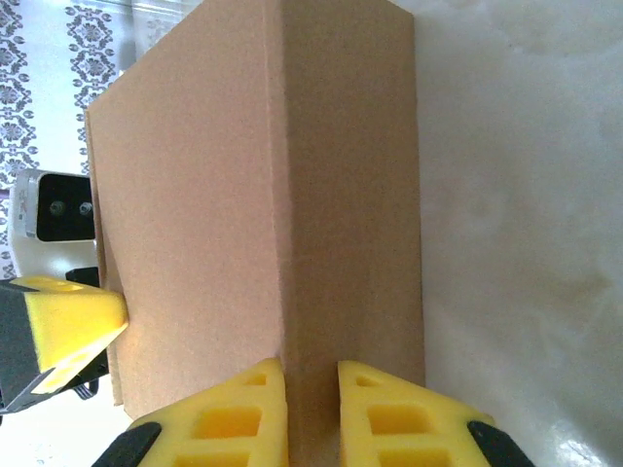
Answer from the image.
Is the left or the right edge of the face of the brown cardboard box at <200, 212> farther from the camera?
The left edge

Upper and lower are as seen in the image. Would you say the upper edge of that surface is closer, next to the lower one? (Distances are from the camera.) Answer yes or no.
Yes

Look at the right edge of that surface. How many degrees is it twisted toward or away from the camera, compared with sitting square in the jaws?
47 degrees toward the camera

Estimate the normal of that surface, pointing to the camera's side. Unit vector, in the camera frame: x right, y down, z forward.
x=-0.73, y=0.10, z=-0.67

